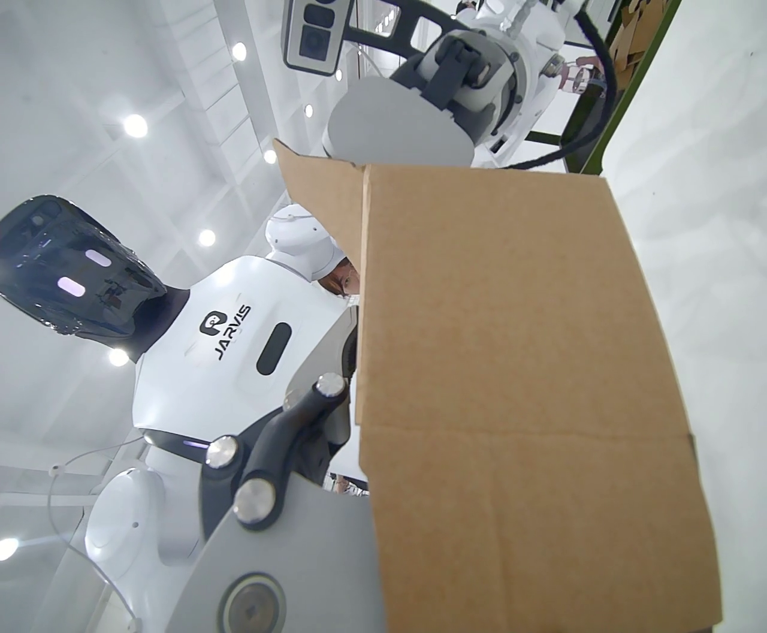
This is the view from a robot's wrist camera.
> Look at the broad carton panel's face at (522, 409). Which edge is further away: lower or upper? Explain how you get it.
Normal (right, down, forward): (0.03, -0.42, -0.91)
Result: Upper.
